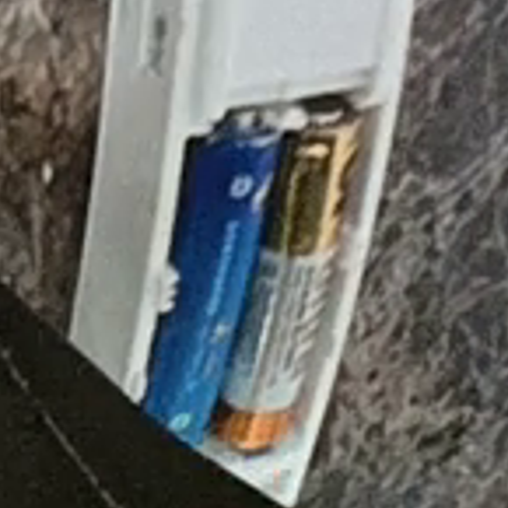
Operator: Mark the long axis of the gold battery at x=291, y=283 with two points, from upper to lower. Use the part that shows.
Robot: x=325, y=114 and x=246, y=451
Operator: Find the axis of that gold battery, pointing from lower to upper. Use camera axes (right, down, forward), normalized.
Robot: [0.15, -0.86, -0.48]
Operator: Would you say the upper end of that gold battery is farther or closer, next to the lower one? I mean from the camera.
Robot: closer
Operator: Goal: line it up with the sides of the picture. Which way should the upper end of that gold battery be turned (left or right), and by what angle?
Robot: turn it left by 13°
